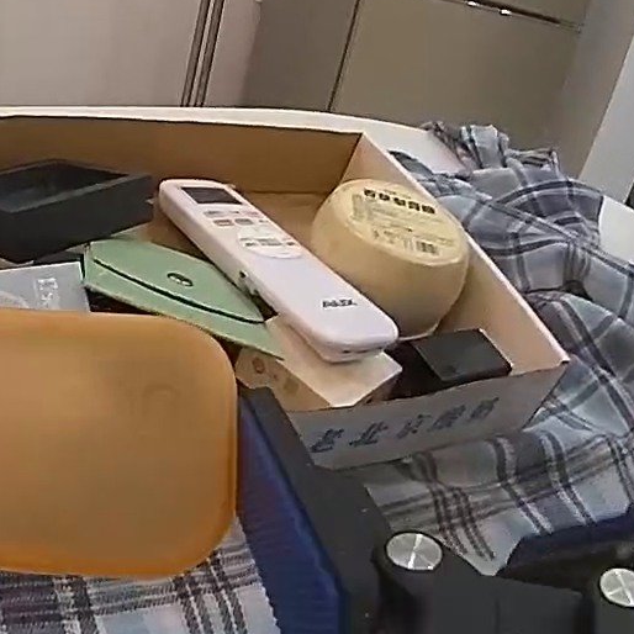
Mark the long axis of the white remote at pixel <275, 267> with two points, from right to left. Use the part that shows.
<382, 359> and <167, 176>

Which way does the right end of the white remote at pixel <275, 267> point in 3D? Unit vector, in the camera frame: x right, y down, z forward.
x=0.59, y=0.52, z=-0.62

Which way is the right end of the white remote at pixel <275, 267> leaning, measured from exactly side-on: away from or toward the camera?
Toward the camera.

